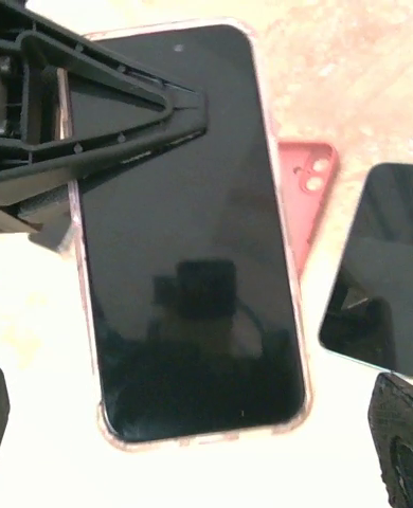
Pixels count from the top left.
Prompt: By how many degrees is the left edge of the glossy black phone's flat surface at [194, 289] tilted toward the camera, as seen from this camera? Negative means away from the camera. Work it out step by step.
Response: Normal (right, down, forward): (0.00, -0.09, -1.00)
Result: -2

